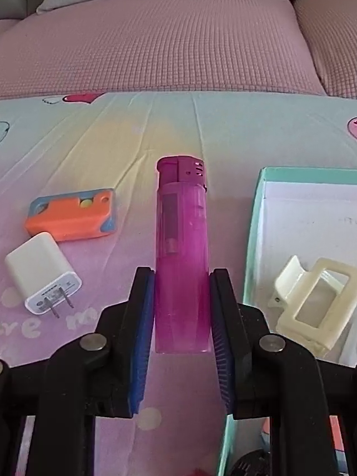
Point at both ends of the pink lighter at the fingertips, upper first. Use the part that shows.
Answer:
x=180, y=156 and x=183, y=352
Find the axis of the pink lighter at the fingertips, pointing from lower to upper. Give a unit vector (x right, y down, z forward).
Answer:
(-0.01, -0.93, 0.37)
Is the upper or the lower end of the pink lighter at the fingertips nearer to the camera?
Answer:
lower
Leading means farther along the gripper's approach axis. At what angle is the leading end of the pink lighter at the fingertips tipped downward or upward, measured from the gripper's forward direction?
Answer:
45 degrees up
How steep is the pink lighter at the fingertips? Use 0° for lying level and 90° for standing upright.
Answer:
13 degrees
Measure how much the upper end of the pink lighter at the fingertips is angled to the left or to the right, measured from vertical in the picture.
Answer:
1 degree left
